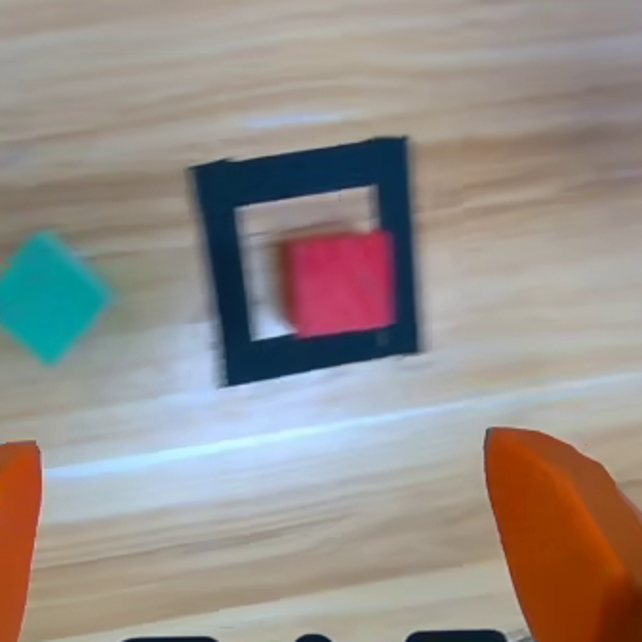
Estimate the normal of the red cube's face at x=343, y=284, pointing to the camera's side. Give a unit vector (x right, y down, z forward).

[0.26, 0.19, -0.95]

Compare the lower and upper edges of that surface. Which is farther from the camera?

The lower edge.

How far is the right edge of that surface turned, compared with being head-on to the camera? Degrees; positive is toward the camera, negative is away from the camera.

-17

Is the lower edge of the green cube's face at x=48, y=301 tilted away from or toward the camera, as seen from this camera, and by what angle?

6 deg away from the camera.

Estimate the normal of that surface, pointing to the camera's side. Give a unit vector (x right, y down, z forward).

[0.24, 0.12, -0.96]

